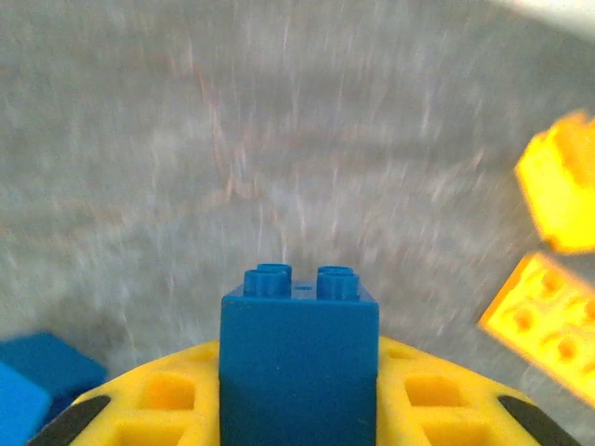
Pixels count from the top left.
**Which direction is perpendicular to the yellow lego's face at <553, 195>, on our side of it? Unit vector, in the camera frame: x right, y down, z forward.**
[-0.96, 0.26, 0.12]

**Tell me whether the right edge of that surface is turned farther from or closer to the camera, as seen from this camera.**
closer

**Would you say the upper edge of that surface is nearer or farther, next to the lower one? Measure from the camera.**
nearer

